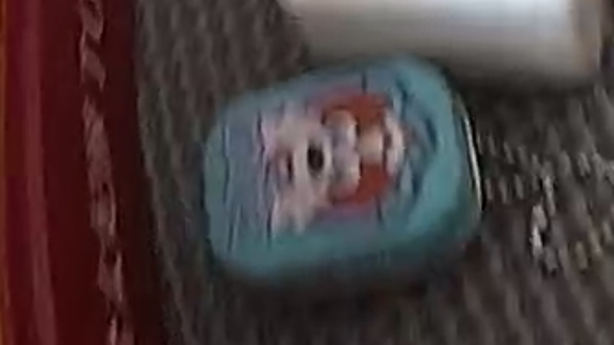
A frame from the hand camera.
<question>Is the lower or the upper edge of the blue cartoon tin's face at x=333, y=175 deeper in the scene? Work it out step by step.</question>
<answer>Normal (right, down, forward): (-0.31, -0.38, -0.87)
Result: Upper</answer>
